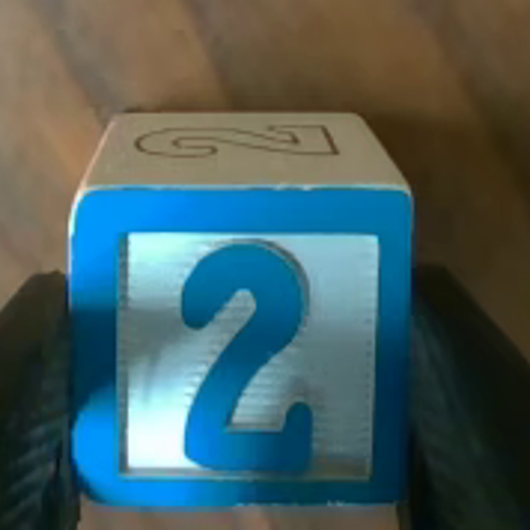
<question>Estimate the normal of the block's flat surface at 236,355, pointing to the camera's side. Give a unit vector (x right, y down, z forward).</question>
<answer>(0.05, 0.30, -0.95)</answer>
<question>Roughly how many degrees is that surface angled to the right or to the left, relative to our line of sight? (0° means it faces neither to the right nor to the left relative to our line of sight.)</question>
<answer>to the right by 1 degree</answer>
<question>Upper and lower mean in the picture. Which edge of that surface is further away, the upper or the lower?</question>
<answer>the lower edge</answer>
